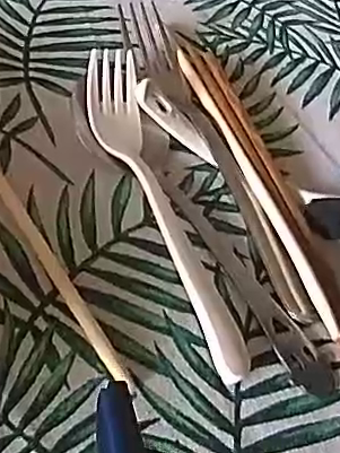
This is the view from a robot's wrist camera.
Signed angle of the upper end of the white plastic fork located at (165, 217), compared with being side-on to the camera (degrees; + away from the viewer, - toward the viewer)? 34
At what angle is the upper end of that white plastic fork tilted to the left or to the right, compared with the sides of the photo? Left by 26°.
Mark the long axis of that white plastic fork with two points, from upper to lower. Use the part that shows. (82, 55) and (243, 381)
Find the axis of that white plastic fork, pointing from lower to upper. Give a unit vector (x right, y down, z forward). (-0.38, -0.77, 0.52)
